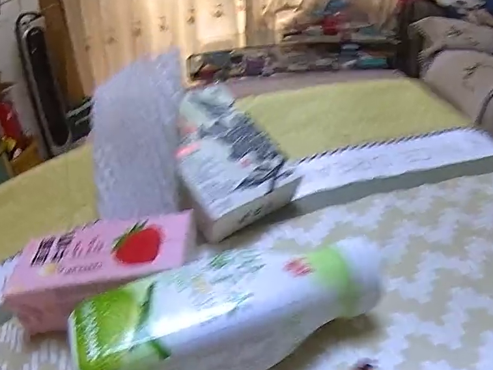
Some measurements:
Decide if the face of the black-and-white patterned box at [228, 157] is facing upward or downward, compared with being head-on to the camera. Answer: Upward.
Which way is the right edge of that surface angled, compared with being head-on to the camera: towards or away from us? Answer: Away from us.
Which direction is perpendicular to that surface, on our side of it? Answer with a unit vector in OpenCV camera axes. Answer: (0.14, -0.62, -0.77)
